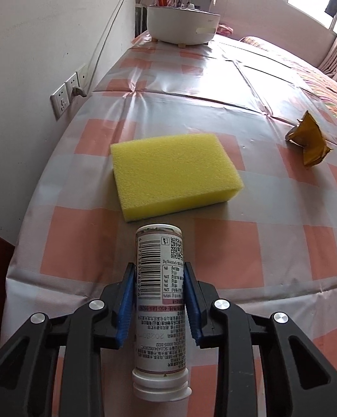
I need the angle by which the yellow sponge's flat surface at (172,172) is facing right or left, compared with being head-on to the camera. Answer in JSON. {"direction": "right", "degrees": 10}
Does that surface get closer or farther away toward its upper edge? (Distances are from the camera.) Farther away.
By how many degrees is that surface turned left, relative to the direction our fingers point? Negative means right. -5
